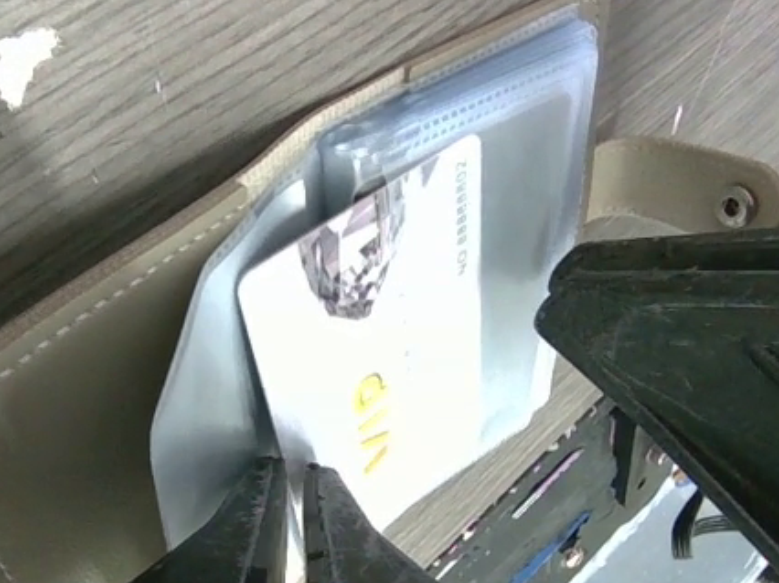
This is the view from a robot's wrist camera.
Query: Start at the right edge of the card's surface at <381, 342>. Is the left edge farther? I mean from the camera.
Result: no
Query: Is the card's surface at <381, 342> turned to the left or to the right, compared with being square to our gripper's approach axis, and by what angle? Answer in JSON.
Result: {"direction": "right", "degrees": 39}
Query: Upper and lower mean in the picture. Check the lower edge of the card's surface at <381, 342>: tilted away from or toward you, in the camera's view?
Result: away
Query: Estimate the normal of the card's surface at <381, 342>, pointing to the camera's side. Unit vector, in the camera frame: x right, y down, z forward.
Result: x=0.69, y=0.39, z=-0.61
